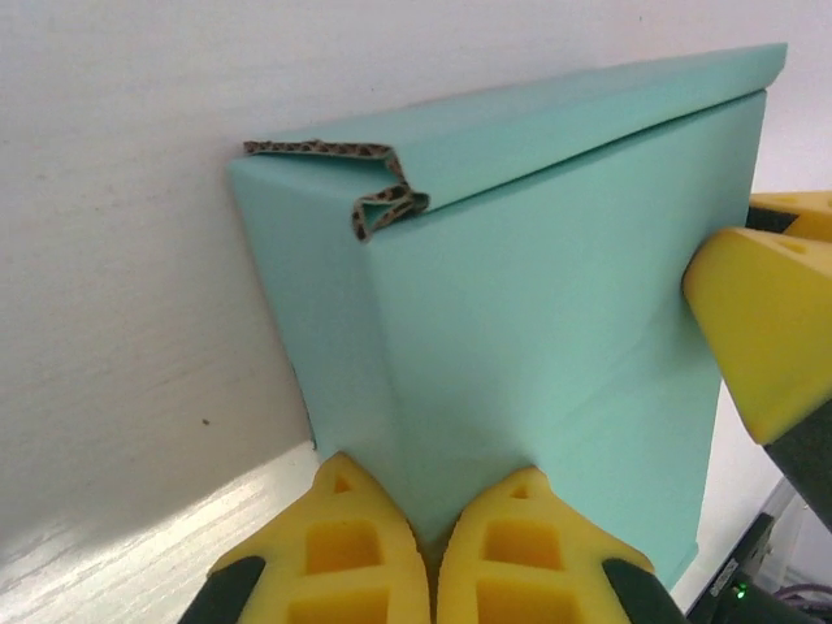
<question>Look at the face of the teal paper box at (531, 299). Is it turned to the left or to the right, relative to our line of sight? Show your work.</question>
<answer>Normal (right, down, forward): x=0.60, y=0.29, z=-0.75
Result: Right.</answer>
